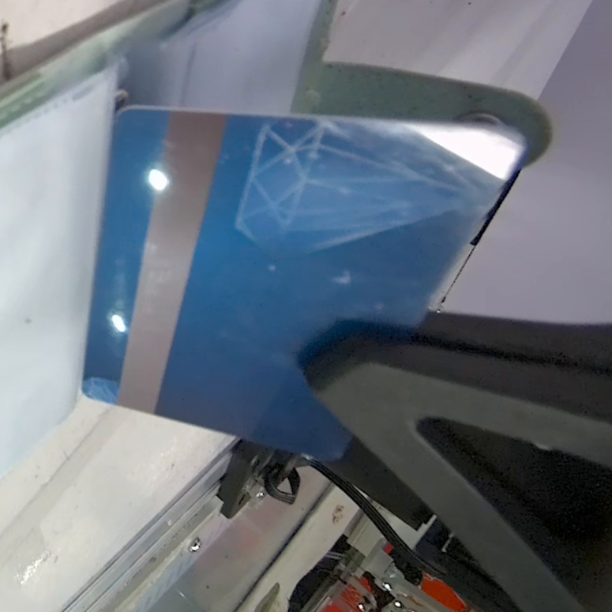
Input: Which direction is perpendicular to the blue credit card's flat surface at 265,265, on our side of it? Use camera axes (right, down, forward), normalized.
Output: [0.25, 0.62, -0.74]
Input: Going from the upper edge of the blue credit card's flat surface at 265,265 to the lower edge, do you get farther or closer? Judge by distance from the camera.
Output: farther
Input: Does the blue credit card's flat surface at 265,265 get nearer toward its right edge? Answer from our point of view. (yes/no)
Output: no
